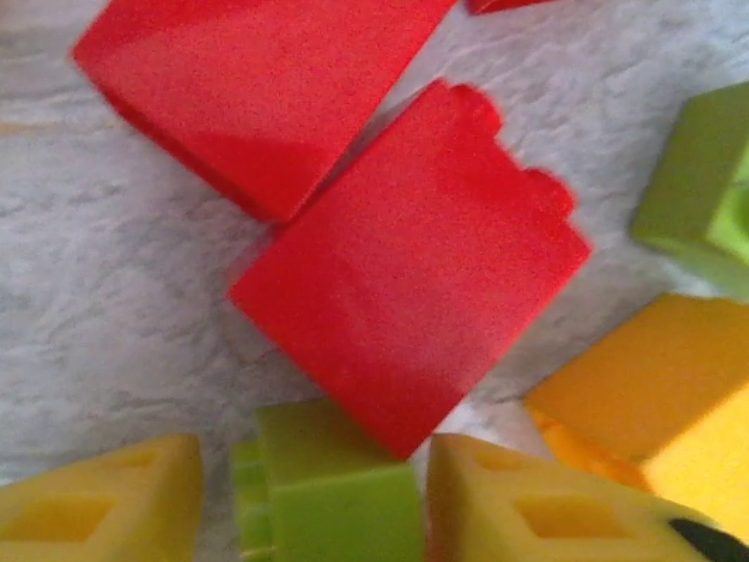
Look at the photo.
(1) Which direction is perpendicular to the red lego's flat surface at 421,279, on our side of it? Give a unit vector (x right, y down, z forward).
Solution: (0.27, 0.08, -0.96)
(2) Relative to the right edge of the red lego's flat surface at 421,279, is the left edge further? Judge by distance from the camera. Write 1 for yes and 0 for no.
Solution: 0
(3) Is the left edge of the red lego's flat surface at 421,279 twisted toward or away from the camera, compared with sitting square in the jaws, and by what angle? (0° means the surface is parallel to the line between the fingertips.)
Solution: 10° toward
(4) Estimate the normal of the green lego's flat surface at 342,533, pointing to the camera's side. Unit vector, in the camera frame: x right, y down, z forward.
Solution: (0.27, 0.11, -0.96)
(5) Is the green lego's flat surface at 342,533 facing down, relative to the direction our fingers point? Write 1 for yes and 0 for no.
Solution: 0
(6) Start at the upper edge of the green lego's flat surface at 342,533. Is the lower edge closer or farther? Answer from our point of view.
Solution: Farther
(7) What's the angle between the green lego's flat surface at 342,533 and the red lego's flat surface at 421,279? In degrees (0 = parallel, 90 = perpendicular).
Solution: 1°
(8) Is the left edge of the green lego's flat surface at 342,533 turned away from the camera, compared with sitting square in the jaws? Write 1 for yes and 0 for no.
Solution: 0
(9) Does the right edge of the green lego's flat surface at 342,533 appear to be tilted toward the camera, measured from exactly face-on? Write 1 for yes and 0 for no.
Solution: 0
